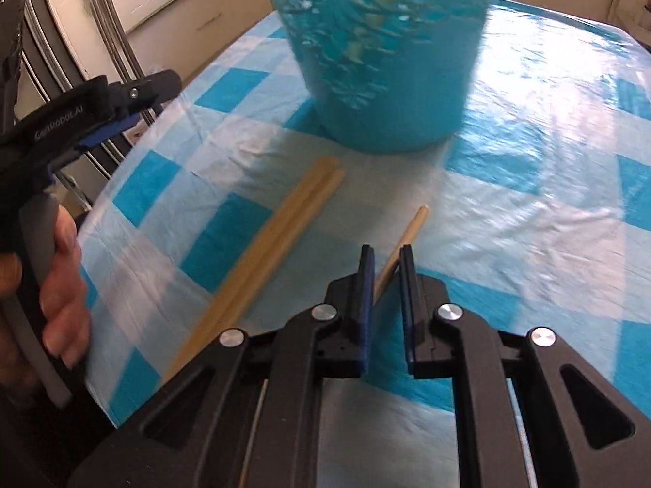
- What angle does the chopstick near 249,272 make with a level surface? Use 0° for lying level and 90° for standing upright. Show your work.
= Ends: upper 339,161; lower 169,385
Axis, lower to upper (right, down, forward): x=0.58, y=-0.78, z=0.22
Up: x=-0.24, y=-0.42, z=-0.88
Result: 0°
